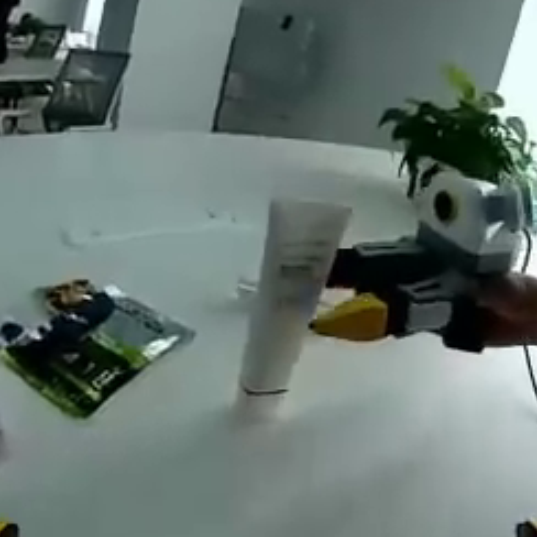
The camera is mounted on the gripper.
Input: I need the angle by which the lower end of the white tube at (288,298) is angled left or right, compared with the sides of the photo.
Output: 16 deg left.
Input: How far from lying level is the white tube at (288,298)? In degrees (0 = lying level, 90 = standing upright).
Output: 88 deg.
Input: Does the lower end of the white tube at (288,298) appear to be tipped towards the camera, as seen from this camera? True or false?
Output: False.
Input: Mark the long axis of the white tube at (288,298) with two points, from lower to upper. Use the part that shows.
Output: (258,398) and (317,198)
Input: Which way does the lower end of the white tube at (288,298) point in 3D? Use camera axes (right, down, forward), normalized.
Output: (-0.23, 0.88, 0.41)
